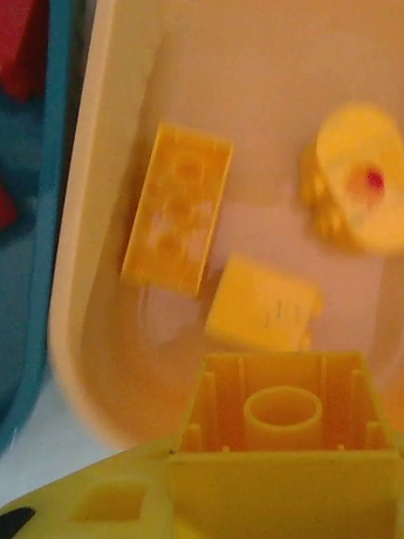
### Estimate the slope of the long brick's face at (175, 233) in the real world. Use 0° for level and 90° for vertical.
2°.

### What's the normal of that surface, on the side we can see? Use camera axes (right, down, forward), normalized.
(-0.05, -0.04, -1.00)

